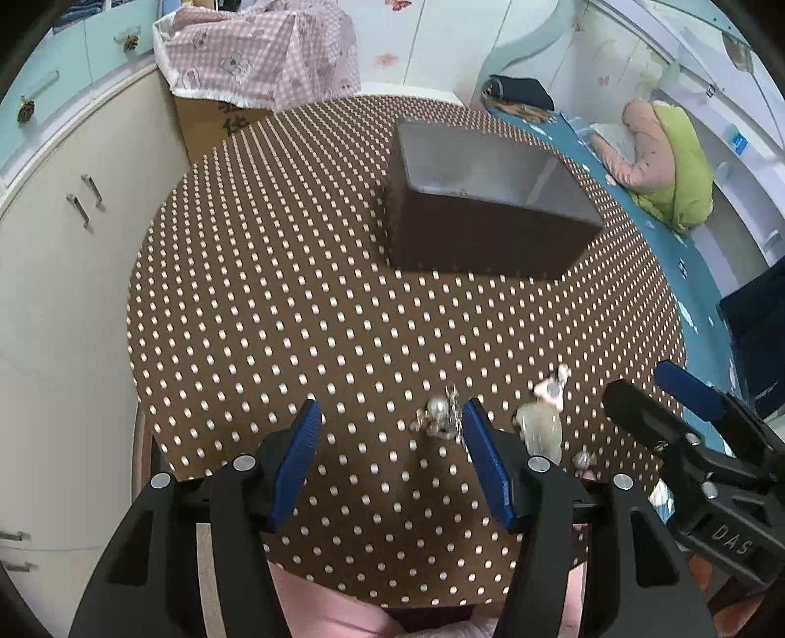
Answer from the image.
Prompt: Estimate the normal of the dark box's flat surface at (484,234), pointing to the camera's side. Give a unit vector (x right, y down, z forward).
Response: [0.07, 0.88, -0.47]

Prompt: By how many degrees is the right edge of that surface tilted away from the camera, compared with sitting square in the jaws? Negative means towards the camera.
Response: 4

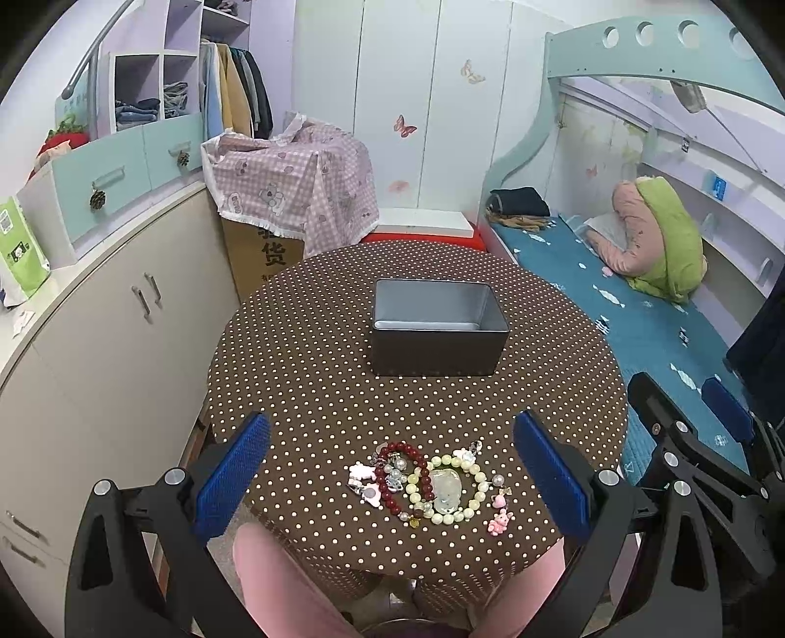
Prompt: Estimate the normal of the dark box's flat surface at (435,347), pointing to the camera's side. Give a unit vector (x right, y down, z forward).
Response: [0.02, 0.63, -0.78]

